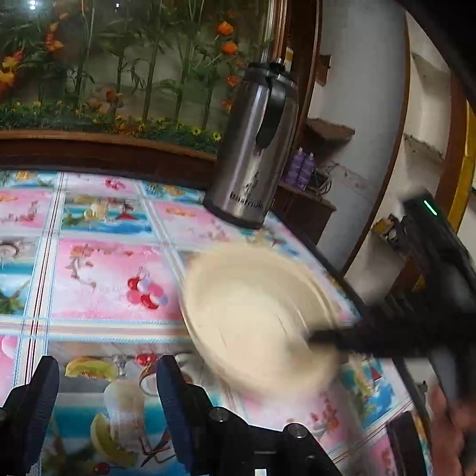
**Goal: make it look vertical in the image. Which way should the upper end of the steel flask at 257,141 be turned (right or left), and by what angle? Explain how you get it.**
Ends: upper 277,60; lower 229,222
Result: Turn it left by 16 degrees

